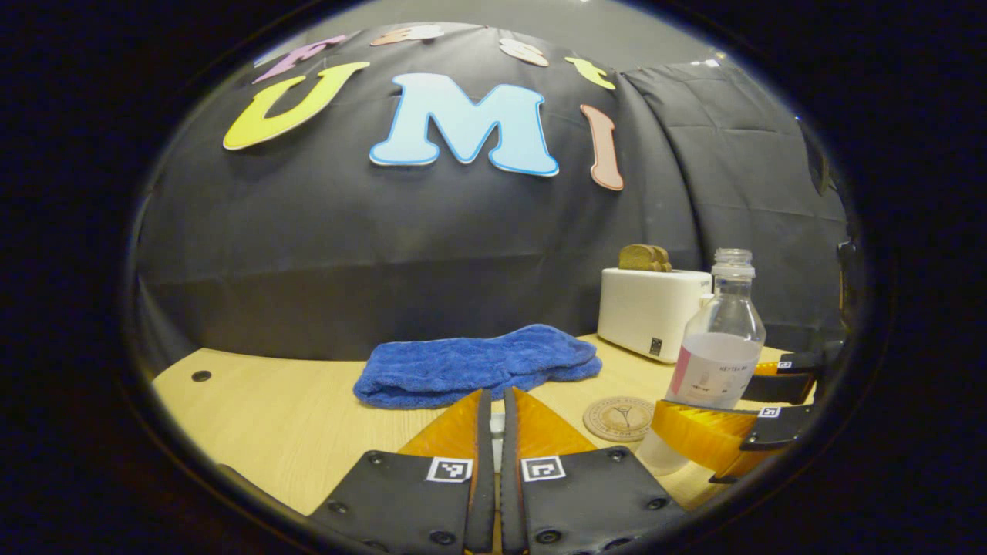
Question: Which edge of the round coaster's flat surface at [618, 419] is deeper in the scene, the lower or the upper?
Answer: upper

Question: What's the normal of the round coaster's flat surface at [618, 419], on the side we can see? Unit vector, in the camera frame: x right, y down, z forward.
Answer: [-0.05, -1.00, -0.03]

